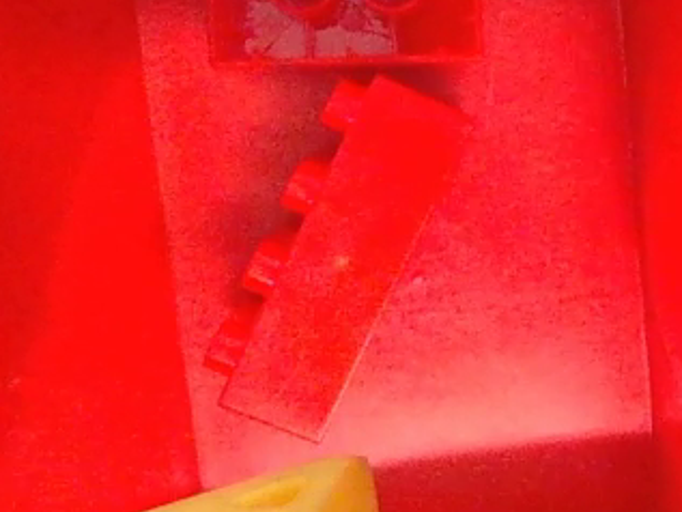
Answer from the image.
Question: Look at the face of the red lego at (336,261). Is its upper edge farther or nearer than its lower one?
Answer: nearer

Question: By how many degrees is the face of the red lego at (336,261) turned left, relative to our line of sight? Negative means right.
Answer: 2

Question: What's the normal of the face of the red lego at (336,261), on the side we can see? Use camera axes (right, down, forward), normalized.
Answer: x=-0.03, y=0.20, z=-0.98

